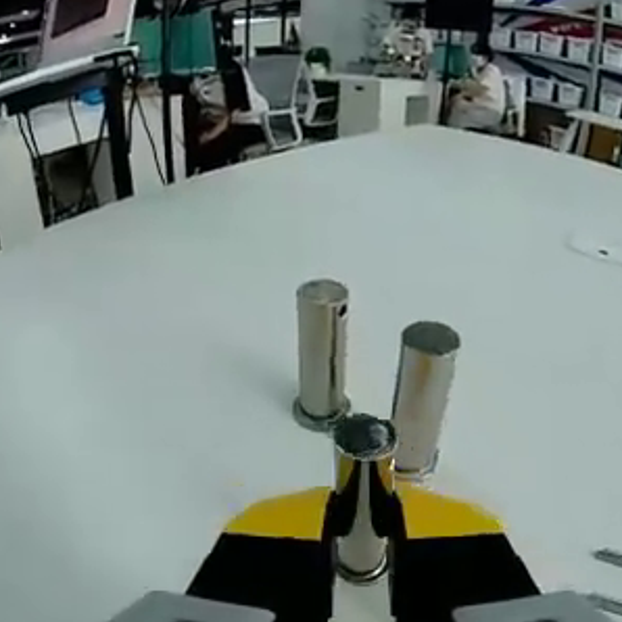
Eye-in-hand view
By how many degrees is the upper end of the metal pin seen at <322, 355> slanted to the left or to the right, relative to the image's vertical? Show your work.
Ends: upper <322, 280>; lower <322, 430>
Result: 0 degrees.
